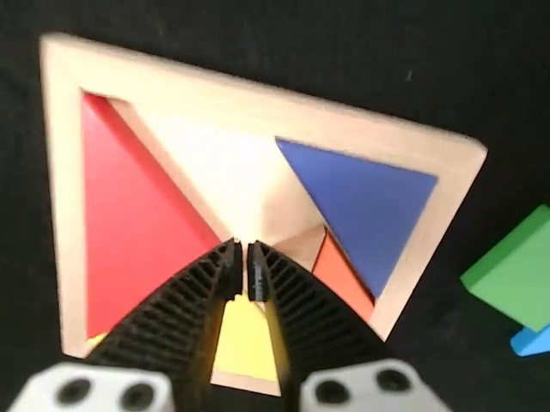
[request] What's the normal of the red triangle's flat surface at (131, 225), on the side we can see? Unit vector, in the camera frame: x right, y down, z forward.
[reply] (-0.05, 0.47, -0.88)
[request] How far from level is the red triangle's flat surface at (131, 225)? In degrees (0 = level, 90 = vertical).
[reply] 1°
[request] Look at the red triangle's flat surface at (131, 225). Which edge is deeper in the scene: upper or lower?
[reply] the lower edge
